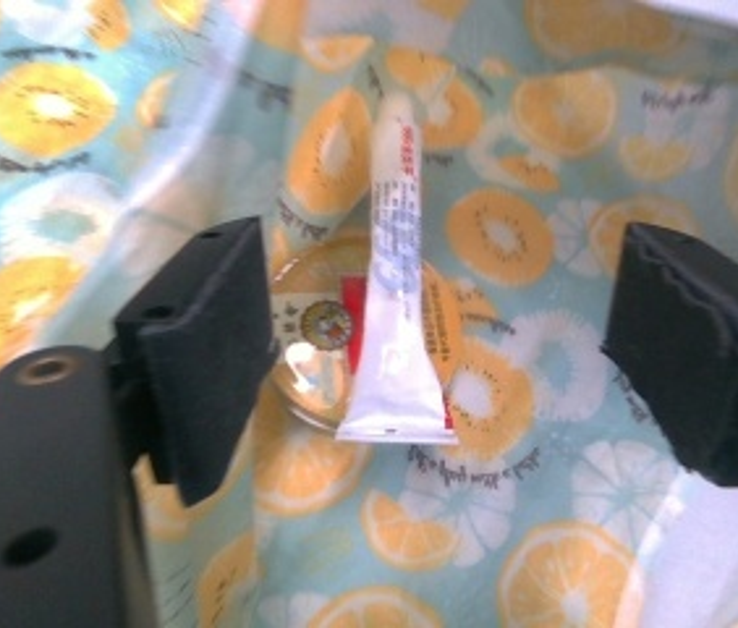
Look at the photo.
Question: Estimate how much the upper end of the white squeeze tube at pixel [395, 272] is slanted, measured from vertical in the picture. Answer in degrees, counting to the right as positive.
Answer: 0

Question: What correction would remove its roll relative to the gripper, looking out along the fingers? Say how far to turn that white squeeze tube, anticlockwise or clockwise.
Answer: 0 degrees

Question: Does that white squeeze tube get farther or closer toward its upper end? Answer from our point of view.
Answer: farther

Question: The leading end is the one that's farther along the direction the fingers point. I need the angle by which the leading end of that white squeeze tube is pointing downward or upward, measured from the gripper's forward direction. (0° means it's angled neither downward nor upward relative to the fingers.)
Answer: 50 degrees upward

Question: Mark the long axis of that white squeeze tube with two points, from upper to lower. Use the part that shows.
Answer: [395, 92] and [395, 444]

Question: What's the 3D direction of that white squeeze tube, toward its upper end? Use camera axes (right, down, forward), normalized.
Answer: x=0.02, y=-0.93, z=0.38

